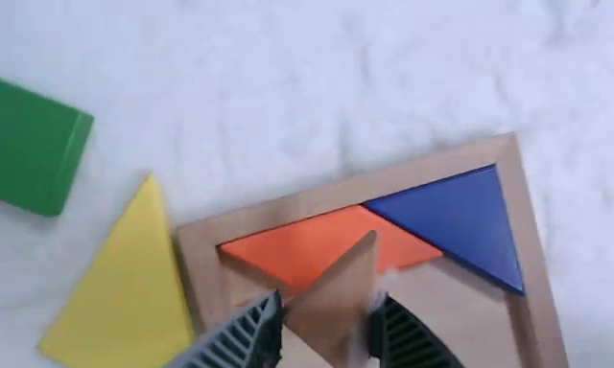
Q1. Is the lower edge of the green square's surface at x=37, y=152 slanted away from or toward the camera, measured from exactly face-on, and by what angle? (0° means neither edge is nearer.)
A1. 0°

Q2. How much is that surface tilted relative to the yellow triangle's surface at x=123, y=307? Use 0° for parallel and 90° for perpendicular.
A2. 4°

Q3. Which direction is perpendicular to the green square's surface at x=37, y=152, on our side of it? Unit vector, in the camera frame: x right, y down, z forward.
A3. (0.02, 0.05, -1.00)

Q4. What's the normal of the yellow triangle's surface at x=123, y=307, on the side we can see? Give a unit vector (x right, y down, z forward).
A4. (0.08, 0.06, -0.99)

